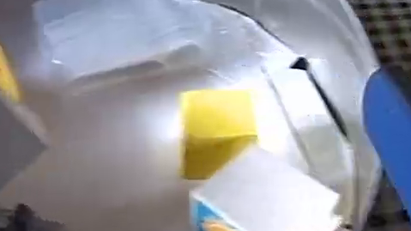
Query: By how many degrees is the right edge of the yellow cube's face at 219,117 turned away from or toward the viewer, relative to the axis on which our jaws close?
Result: toward by 5 degrees
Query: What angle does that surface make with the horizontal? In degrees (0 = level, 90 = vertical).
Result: 2 degrees
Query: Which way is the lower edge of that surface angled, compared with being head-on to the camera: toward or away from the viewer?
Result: toward
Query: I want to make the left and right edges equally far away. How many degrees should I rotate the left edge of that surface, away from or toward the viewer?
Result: turn it away from the viewer by 1 degree
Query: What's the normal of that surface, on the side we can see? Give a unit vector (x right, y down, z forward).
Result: (0.00, -0.65, -0.76)
